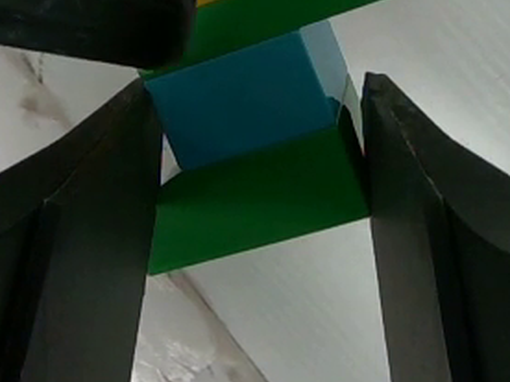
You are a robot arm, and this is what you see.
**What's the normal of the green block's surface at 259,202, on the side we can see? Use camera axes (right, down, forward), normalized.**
x=-0.13, y=0.43, z=-0.89

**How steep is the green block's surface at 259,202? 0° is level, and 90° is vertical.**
16°

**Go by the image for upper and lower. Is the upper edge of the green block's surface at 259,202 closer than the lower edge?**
Yes

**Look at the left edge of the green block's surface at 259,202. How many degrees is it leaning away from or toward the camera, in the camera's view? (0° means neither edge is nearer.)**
Away from the camera by 8°

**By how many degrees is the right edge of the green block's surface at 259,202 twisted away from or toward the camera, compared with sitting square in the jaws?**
Toward the camera by 5°

